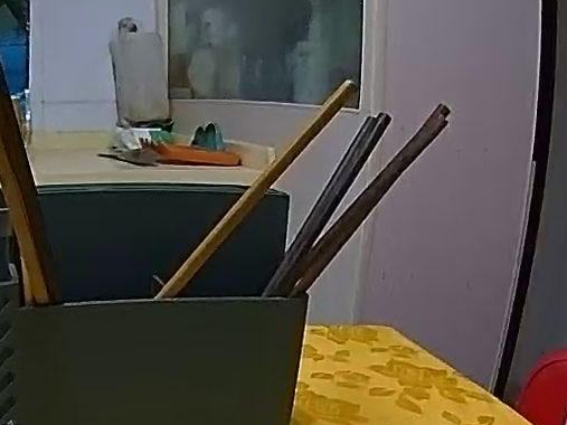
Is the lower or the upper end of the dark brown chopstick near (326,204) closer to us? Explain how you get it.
Ends: lower (268,299); upper (383,111)
Axis, upper to lower (right, down, forward): (-0.50, 0.80, -0.34)
Result: The lower end.
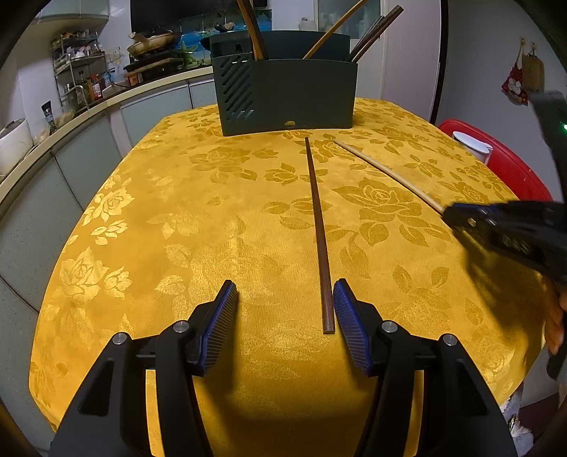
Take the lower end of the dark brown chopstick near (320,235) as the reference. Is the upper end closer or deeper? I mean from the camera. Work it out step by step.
Ends: upper (306,137); lower (329,333)
Axis, lower to upper (right, down, forward): (0.03, -0.71, 0.70)
Result: Deeper.
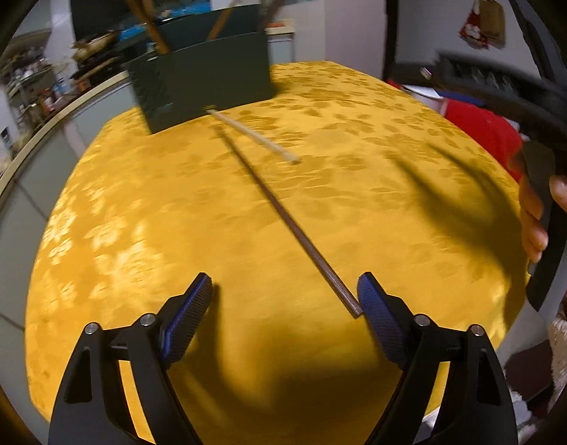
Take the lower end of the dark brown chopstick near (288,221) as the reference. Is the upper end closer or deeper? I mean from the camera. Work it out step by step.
Ends: upper (217,127); lower (360,315)
Axis, lower to upper (right, down, forward): (-0.49, -0.67, 0.56)
Result: Deeper.
